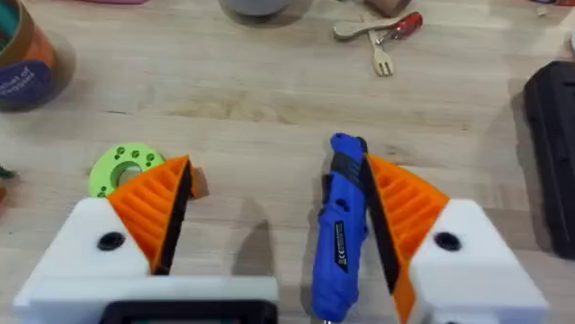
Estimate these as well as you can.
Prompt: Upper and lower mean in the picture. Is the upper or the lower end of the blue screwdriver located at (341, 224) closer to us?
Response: the lower end

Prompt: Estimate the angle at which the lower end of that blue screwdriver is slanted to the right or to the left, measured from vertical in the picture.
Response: to the left by 6°

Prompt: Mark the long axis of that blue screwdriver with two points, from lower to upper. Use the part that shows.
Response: (332, 323) and (350, 134)

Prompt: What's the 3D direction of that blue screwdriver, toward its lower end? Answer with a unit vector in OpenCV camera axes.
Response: [-0.16, 0.91, -0.39]

